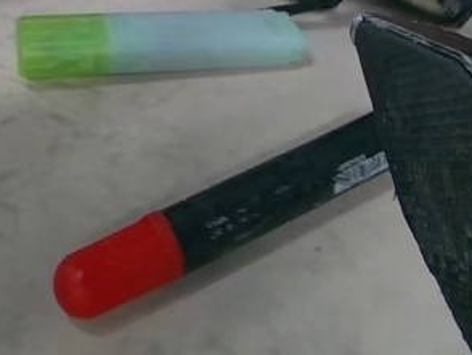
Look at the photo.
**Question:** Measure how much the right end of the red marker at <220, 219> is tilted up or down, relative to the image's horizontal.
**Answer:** 26° up

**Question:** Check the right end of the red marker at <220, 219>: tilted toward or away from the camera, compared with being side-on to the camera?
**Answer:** Away

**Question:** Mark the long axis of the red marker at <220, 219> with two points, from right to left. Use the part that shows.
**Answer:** <385, 136> and <57, 299>

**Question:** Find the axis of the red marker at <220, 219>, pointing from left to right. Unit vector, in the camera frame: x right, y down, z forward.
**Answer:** [0.79, -0.39, 0.47]

